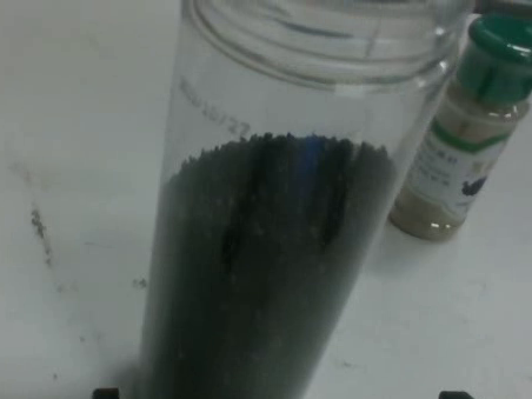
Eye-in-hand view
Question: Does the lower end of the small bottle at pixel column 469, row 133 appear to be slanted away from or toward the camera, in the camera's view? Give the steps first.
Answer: Ends: lower column 422, row 238; upper column 520, row 18
Axis, upper to lower (right, down, forward): [-0.17, 0.79, 0.59]
Result: away

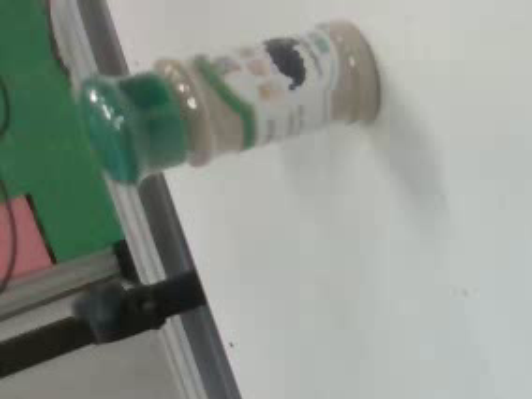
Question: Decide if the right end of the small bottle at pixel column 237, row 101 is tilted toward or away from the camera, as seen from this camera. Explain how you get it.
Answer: Ends: right column 375, row 64; left column 90, row 141
Axis, left to right (right, down, forward): [0.87, -0.32, 0.39]
Result: away

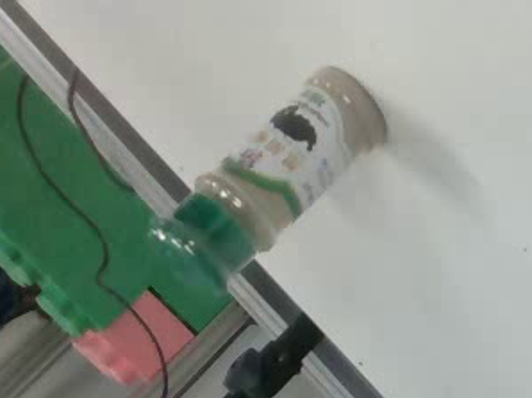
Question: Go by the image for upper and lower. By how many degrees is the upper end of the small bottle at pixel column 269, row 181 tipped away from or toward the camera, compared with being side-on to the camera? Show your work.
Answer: Ends: upper column 361, row 85; lower column 177, row 276
Axis, lower to upper (right, down, forward): [0.64, -0.68, 0.35]
Result: 22 degrees away

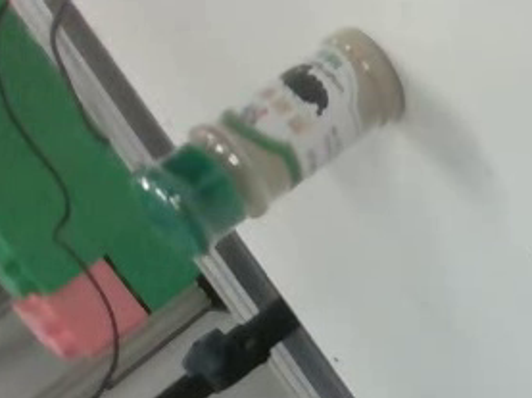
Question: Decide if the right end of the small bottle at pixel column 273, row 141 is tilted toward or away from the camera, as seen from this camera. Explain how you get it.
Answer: Ends: right column 386, row 54; left column 159, row 229
Axis, left to right (right, down, forward): [0.72, -0.59, 0.36]
Result: away

